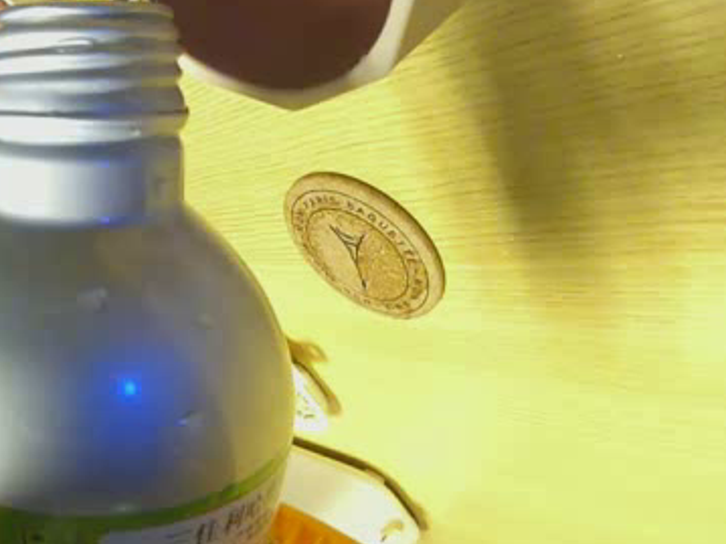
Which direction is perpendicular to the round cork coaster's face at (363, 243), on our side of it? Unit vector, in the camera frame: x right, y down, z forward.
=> x=-0.53, y=0.65, z=-0.54
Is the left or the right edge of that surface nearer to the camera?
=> the right edge
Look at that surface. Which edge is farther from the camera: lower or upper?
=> the lower edge
